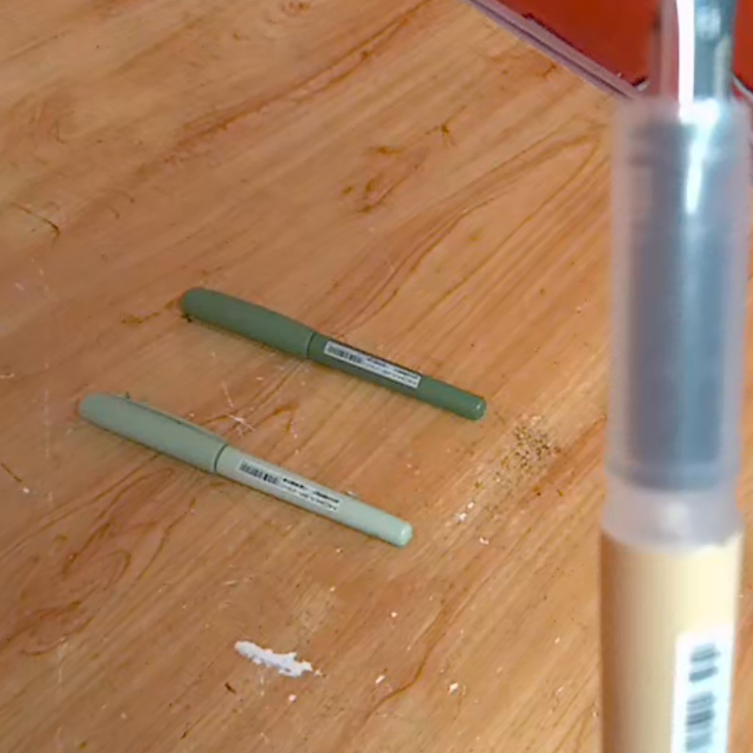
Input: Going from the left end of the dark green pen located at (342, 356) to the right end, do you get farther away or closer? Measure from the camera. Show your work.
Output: Ends: right (485, 411); left (183, 295)
Axis, left to right (right, down, forward): [0.93, 0.33, -0.17]
Result: closer
